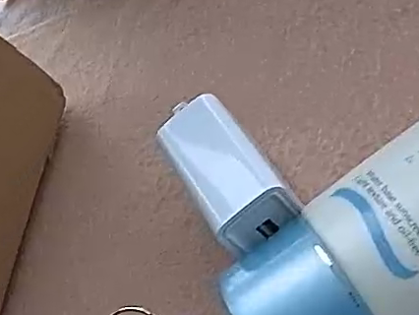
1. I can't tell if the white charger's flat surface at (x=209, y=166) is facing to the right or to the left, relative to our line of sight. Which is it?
To the left.
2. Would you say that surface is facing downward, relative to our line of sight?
Nope.
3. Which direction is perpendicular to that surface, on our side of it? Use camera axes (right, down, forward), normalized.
(-0.50, -0.52, -0.69)
